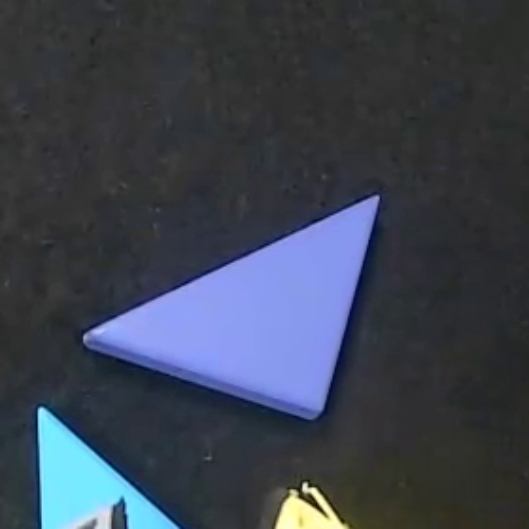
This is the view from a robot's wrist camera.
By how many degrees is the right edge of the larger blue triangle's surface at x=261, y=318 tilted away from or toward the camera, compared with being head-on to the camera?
Away from the camera by 10°

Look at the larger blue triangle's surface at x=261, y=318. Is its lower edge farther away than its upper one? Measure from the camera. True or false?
False

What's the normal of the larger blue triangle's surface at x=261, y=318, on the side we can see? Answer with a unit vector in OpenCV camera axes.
x=0.17, y=-0.37, z=-0.92

